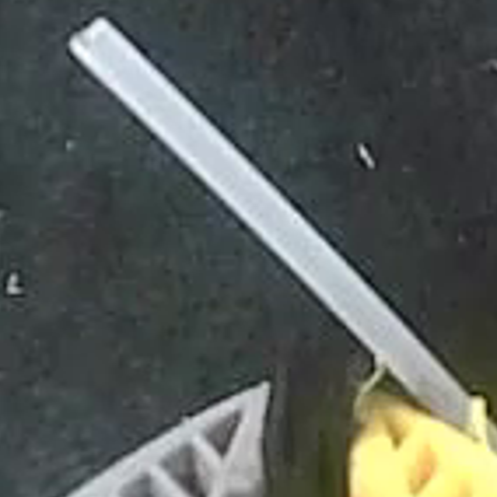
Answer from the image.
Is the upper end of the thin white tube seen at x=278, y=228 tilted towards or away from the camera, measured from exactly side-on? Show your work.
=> Ends: upper x=82, y=30; lower x=470, y=422
Axis, lower to upper (right, down, forward): x=-0.68, y=-0.70, z=0.21
Result: Away from the camera.
